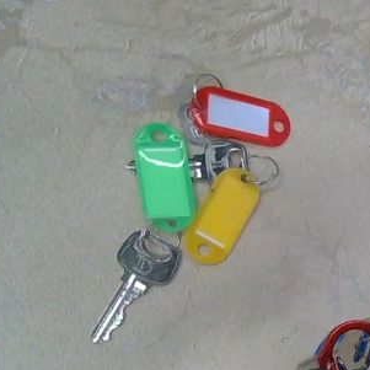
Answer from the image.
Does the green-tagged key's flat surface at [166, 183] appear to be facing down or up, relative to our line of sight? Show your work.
Normal (right, down, forward): (0.09, -0.24, -0.97)
Result: Up
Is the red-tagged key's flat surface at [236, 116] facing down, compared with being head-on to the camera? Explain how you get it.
Normal (right, down, forward): (0.20, -0.20, -0.96)
Result: No
